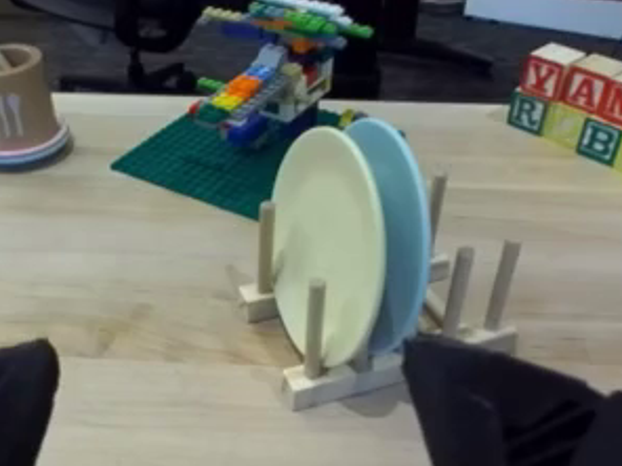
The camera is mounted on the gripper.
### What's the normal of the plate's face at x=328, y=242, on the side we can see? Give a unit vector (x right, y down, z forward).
[-0.90, 0.03, -0.43]

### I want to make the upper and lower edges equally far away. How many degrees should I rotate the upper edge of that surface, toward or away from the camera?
Turn it 5° away from the camera

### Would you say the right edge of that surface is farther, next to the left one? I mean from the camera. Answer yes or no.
No

